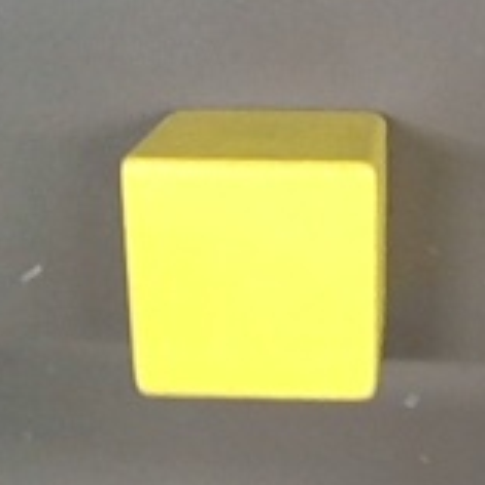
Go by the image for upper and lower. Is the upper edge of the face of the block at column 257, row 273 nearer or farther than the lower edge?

nearer

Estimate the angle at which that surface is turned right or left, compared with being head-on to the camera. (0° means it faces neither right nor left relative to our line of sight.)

8° left

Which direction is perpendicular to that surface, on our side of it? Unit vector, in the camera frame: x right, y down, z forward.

[-0.14, 0.26, -0.96]

